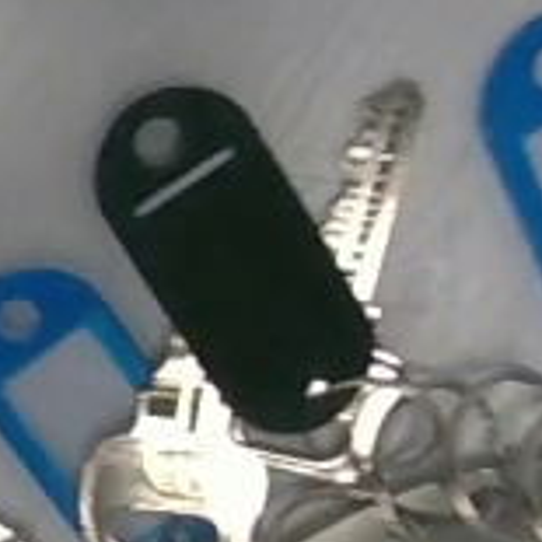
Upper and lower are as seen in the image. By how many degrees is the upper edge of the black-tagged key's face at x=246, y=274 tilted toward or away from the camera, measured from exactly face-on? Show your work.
Normal (right, down, forward): [0.15, 0.13, -0.98]
Result: toward by 7°

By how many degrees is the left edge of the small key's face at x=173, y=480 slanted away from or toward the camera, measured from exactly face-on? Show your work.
Normal (right, down, forward): [0.11, 0.23, -0.97]
Result: toward by 3°

